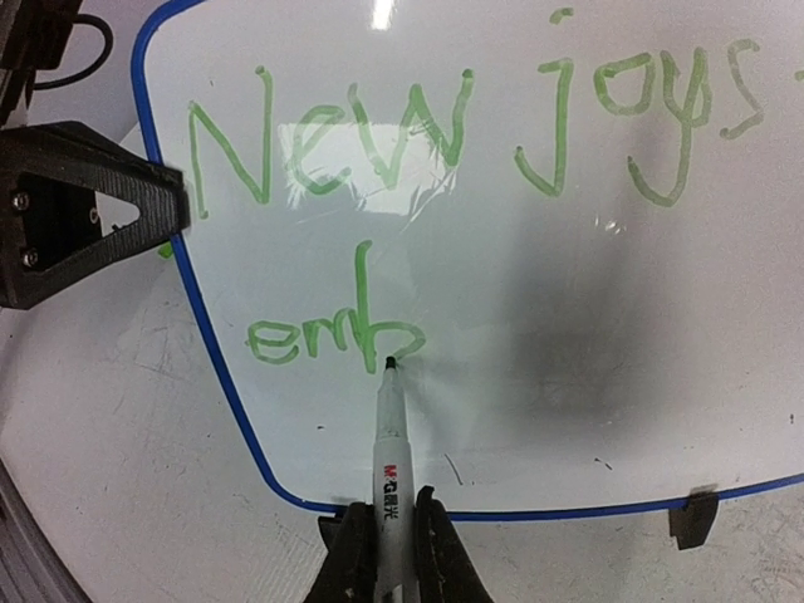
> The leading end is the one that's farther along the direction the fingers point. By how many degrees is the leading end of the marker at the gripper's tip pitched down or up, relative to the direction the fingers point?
0 degrees
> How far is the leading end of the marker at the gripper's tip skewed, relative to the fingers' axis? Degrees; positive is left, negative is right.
2
